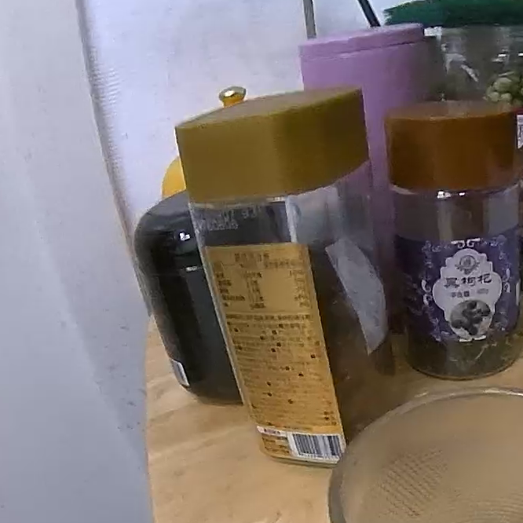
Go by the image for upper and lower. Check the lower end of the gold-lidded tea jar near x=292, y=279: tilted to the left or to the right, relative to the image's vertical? to the right
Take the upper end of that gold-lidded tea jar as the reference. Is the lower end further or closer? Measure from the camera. further
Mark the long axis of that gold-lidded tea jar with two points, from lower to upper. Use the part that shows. x=328, y=463 and x=267, y=95
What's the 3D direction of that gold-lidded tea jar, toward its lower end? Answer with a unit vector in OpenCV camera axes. x=0.19, y=0.92, z=0.33
